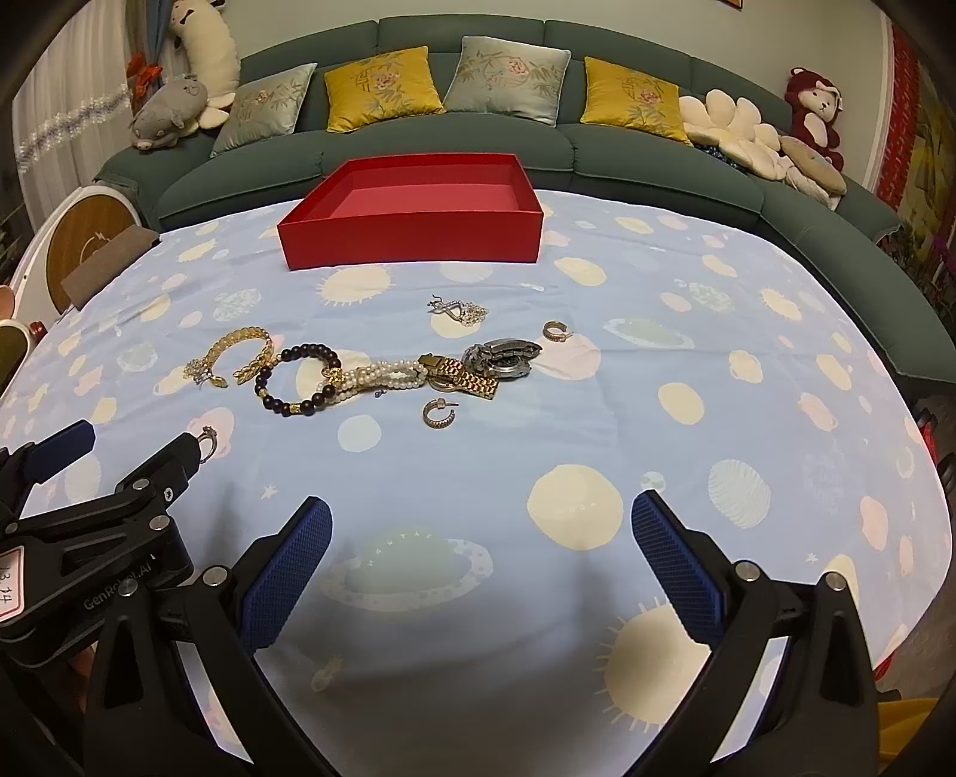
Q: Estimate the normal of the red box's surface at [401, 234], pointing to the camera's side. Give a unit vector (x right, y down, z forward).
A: [0.01, 0.76, -0.65]
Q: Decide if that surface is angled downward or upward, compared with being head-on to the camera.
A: downward
